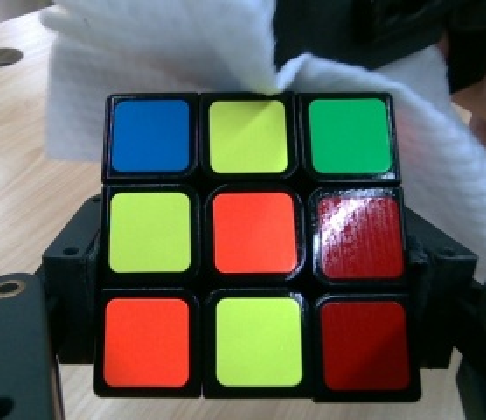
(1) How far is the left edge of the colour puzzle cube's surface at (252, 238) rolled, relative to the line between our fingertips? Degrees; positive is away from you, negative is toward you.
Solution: 3
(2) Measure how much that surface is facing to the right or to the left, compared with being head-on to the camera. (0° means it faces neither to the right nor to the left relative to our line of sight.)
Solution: 5° to the right
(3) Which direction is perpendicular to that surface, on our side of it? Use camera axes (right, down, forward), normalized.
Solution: x=0.06, y=-0.17, z=-0.98
